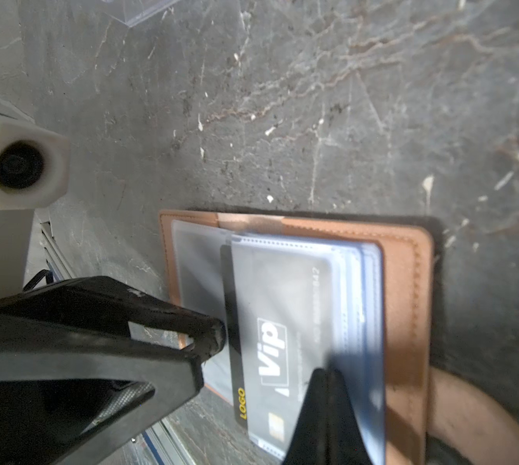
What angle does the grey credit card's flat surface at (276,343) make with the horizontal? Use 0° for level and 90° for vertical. 3 degrees
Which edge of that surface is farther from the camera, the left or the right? left
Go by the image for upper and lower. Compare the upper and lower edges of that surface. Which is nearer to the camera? upper
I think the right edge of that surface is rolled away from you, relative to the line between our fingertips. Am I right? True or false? false
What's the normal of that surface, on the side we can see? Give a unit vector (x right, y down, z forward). [-0.74, 0.13, -0.66]
